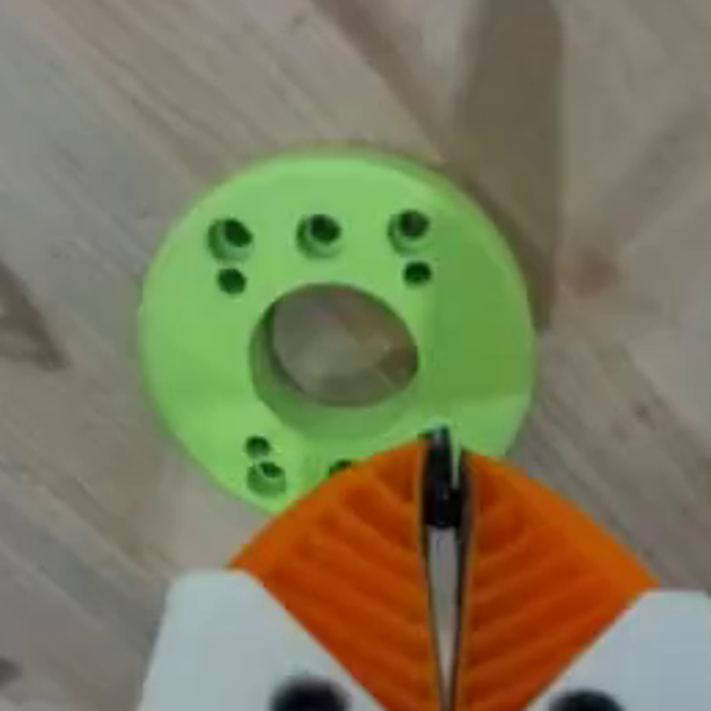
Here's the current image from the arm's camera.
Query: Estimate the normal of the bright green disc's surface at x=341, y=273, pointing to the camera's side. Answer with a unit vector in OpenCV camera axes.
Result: [-0.08, 0.42, -0.90]
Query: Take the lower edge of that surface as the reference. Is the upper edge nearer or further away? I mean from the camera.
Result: Nearer.
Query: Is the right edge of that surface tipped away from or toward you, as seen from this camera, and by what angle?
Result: Toward me by 5 deg.
